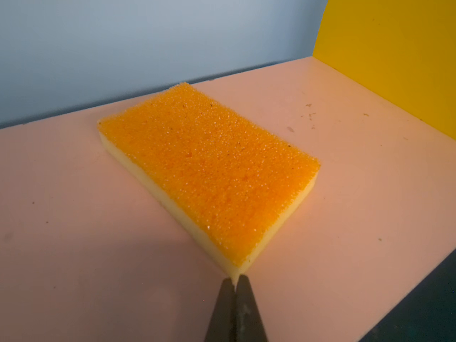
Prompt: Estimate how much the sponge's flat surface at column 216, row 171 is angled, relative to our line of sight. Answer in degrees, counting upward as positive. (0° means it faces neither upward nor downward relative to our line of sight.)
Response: 42

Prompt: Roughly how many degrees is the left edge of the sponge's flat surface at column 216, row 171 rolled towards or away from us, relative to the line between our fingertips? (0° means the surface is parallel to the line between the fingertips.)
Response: 2° towards

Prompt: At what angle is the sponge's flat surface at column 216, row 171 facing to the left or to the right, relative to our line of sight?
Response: 0°

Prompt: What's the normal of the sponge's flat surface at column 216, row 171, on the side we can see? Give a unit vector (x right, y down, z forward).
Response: x=0.03, y=-0.67, z=-0.74

